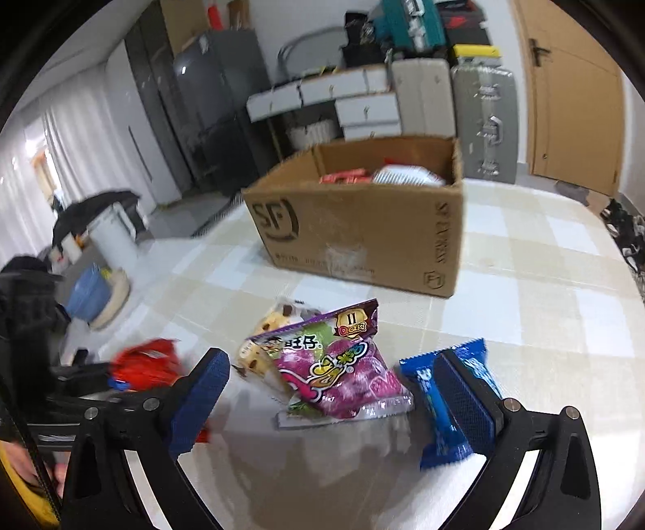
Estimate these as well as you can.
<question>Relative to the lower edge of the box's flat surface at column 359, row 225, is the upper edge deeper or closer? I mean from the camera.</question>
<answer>Closer</answer>
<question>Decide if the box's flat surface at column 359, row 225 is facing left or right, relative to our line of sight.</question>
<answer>Left</answer>
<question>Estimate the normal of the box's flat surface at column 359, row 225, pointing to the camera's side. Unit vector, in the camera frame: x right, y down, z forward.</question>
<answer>[-0.45, 0.64, -0.62]</answer>
